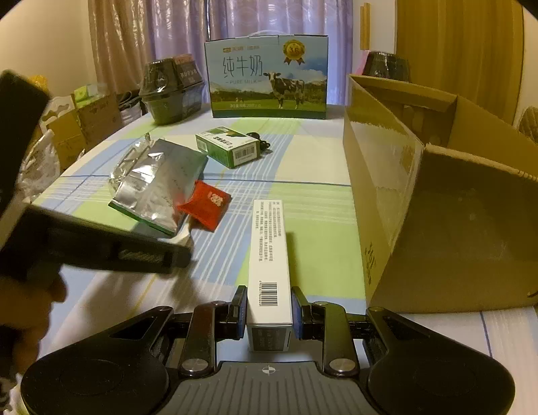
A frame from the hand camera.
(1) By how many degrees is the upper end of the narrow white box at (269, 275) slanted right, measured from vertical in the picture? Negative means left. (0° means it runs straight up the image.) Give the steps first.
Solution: Ends: upper (267, 199); lower (270, 351)
Result: -1
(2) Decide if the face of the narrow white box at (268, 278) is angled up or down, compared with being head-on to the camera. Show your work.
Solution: Normal (right, down, forward): (-0.01, -0.82, -0.57)
Result: up
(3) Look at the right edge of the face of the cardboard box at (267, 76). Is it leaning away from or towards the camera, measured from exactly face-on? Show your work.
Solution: Normal (right, down, forward): (-0.19, 0.59, -0.78)
Result: towards the camera
